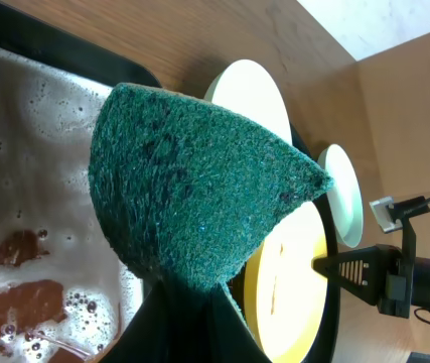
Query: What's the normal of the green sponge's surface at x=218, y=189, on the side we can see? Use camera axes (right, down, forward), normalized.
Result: (0.25, -0.11, -0.96)
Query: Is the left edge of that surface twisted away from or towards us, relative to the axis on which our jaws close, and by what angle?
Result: Towards us by 10°.
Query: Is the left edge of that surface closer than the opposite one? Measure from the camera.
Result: Yes.
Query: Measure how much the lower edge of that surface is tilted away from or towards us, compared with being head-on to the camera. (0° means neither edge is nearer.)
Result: Towards us by 5°.
